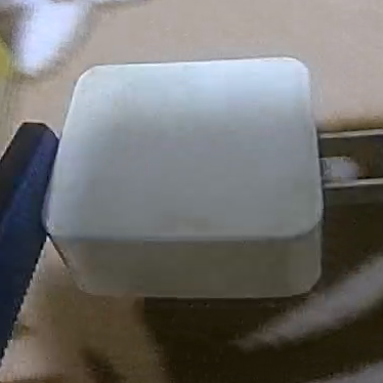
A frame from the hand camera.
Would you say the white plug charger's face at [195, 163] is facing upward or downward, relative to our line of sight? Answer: Up.
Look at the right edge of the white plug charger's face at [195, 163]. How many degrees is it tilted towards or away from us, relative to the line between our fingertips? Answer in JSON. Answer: {"direction": "towards", "degrees": 5}
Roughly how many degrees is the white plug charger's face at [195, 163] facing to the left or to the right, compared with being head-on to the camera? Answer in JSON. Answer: {"direction": "left", "degrees": 8}
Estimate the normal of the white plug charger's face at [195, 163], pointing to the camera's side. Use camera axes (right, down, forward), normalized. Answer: [-0.12, -0.47, -0.88]
